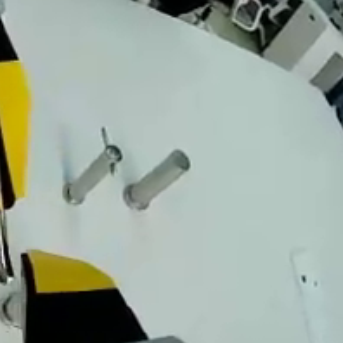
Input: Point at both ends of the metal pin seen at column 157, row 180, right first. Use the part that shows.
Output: column 185, row 155 and column 127, row 204
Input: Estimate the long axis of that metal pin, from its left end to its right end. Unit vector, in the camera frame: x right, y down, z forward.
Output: (0.63, -0.52, -0.58)
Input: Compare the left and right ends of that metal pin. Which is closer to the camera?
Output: Right.
